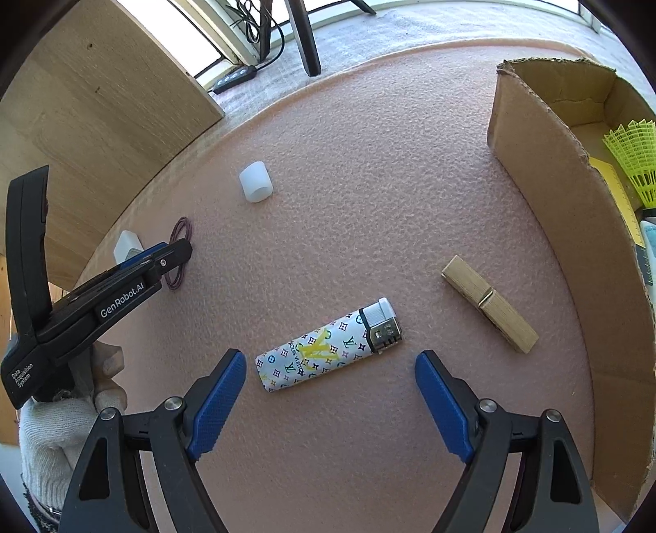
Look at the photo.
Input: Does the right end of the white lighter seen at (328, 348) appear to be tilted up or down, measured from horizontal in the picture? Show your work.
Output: Ends: right (396, 315); left (260, 377)
Result: Up
